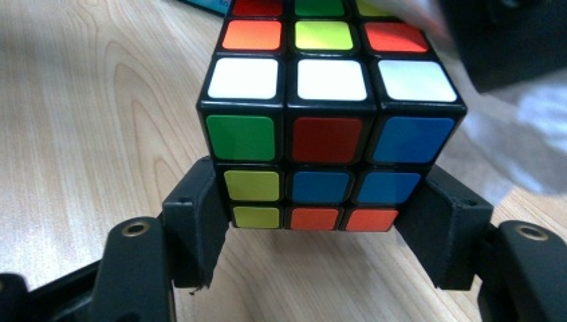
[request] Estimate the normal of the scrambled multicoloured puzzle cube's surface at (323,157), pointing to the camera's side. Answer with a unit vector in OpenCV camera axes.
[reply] x=-0.02, y=0.75, z=-0.66
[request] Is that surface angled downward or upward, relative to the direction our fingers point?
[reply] Down.
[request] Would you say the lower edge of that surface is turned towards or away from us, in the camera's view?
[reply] Away.
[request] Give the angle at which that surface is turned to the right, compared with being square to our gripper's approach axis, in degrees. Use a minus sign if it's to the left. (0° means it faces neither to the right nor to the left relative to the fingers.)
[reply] -1
